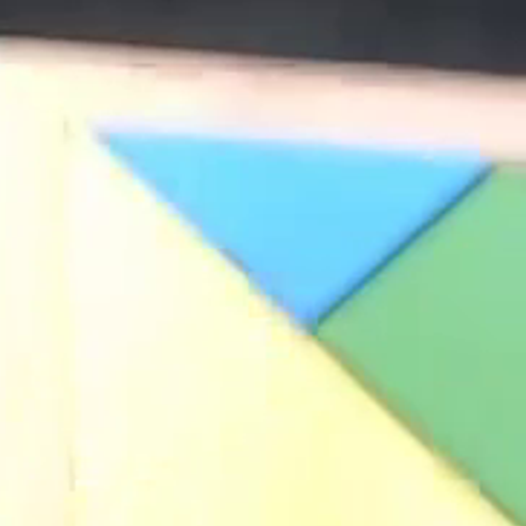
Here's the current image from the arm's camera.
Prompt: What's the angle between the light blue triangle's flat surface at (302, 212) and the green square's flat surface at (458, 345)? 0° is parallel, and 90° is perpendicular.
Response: 1°.

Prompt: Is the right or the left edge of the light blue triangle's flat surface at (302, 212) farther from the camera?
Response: Right.

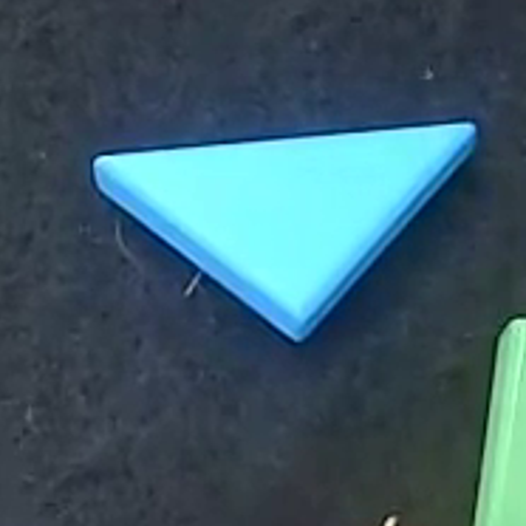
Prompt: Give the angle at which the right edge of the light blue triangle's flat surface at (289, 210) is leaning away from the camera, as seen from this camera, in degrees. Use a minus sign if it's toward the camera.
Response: -1

